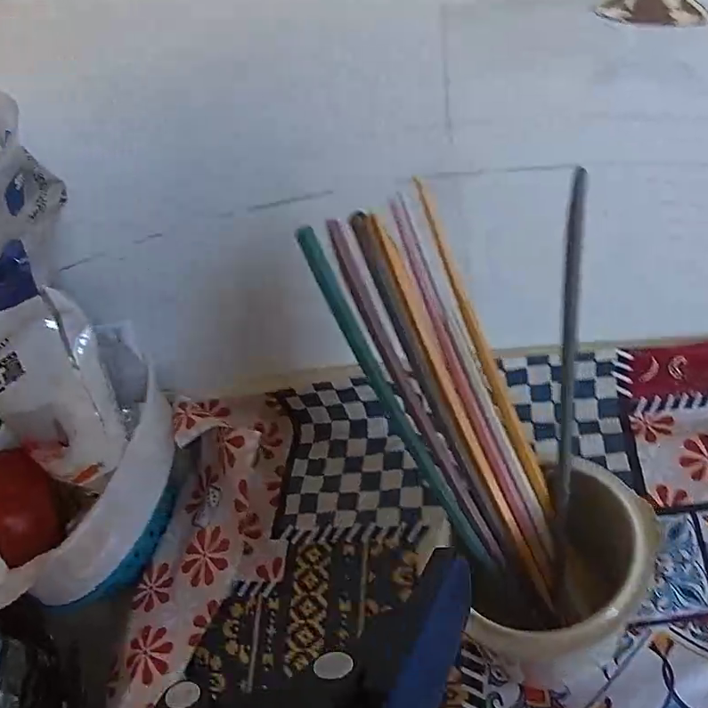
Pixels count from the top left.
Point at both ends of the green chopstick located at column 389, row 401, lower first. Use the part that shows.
column 491, row 570 and column 301, row 226
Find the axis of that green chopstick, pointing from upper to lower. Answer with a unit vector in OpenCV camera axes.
(0.48, 0.87, 0.04)
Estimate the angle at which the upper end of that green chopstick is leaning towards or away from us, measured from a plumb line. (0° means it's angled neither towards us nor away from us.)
away from us by 36 degrees
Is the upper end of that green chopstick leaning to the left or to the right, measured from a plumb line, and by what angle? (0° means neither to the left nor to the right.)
to the left by 11 degrees
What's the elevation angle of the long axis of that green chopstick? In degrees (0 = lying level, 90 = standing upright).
53 degrees
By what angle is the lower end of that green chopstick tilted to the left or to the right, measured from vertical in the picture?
to the right by 29 degrees
